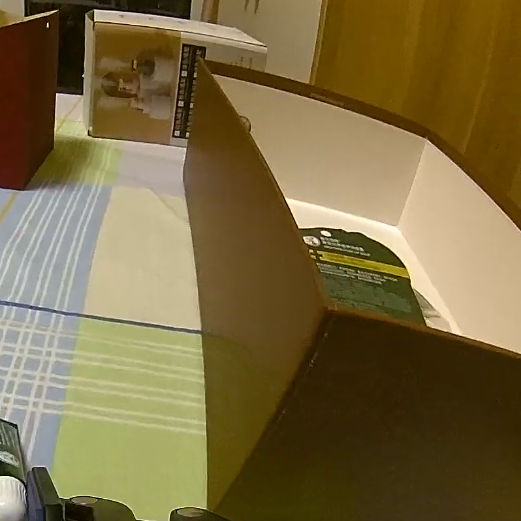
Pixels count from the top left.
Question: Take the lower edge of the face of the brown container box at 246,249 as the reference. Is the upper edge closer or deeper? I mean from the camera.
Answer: Deeper.

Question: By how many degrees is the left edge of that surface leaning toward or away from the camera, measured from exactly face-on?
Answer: Away from the camera by 75°.

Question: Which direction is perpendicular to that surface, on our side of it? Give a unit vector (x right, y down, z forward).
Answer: [-0.95, -0.15, -0.29]

